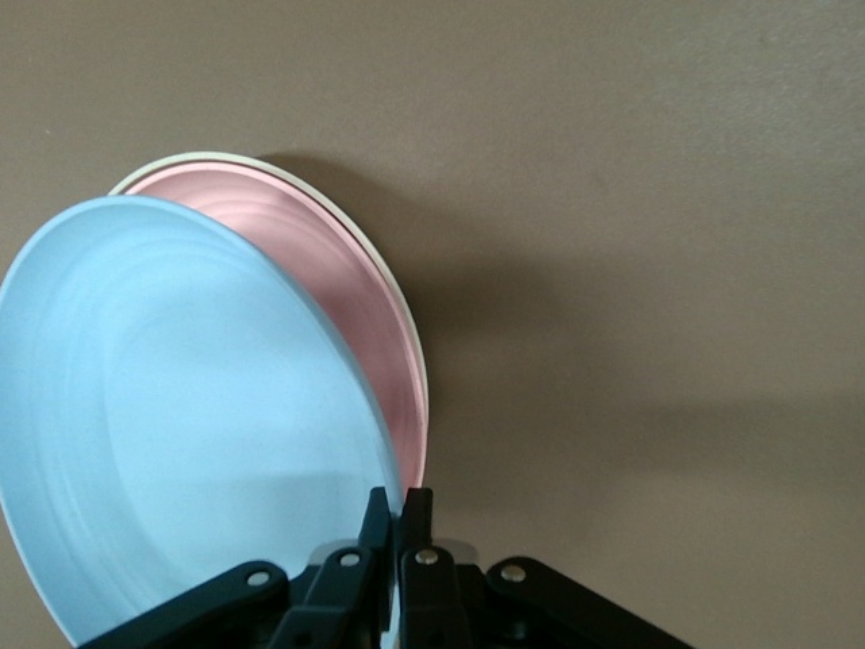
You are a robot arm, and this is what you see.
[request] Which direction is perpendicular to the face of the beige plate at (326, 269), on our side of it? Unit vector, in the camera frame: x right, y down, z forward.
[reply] x=-0.14, y=-0.02, z=-0.99
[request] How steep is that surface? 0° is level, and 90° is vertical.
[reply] 16°
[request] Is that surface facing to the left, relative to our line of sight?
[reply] yep
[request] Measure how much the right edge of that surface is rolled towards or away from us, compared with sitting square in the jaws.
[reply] 8° towards us
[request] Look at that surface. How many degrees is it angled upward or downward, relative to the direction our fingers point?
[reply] 7° upward
